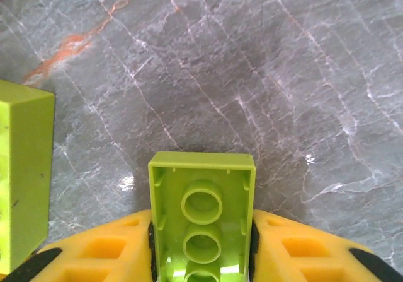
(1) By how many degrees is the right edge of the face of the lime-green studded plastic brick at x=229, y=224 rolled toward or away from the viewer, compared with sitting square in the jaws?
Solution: 5° toward
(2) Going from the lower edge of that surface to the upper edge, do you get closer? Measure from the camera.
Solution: yes
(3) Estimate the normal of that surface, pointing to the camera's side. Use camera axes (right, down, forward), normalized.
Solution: [-0.09, 0.33, -0.94]
